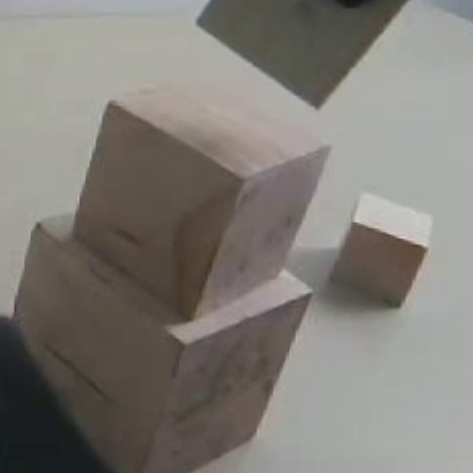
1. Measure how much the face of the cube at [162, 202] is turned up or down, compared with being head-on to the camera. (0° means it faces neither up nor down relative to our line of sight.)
down by 17°
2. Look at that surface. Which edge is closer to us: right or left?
the right edge
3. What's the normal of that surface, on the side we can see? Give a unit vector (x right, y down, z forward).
x=-0.54, y=0.26, z=-0.80
